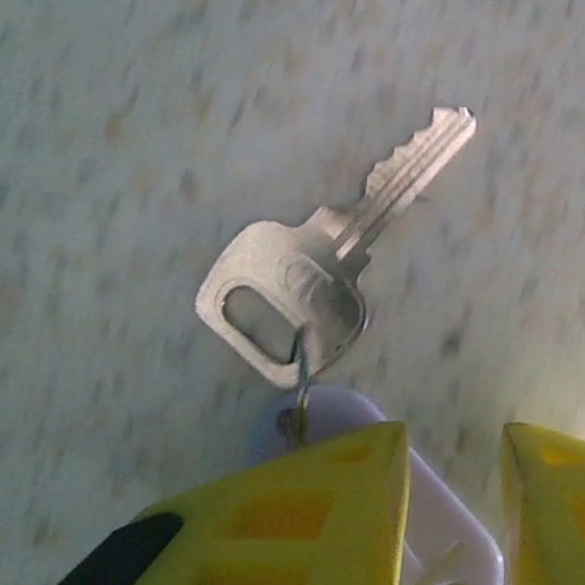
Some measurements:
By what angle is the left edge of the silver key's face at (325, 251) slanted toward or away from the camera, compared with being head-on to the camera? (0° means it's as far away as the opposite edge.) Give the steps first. Normal (right, down, forward): (-0.13, 0.07, -0.99)
Result: away by 4°
